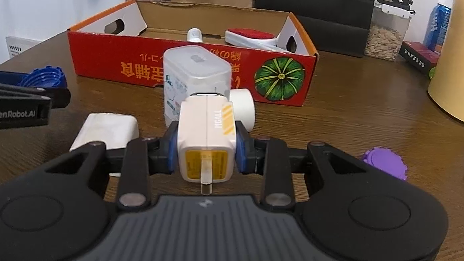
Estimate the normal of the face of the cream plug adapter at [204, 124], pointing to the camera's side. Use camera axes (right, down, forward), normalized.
x=0.09, y=-0.67, z=-0.74
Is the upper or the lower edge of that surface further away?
Upper.
